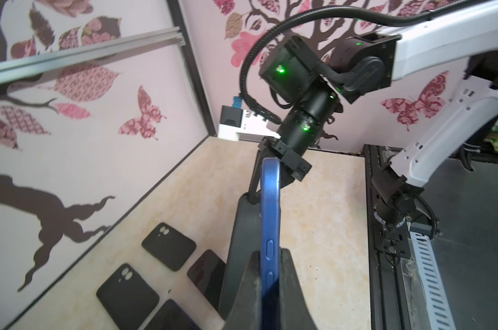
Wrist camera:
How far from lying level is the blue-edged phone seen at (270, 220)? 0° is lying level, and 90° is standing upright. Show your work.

Ends: lower (270, 297); upper (270, 157)
Axis, upper to lower (right, down, forward): (-0.01, 1.00, -0.04)
Up: (-0.17, -0.77, -0.62)
Result: 48 deg

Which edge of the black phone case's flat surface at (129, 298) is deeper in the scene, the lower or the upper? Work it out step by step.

Normal (right, down, forward): (-0.16, -0.77, -0.62)
Result: Upper

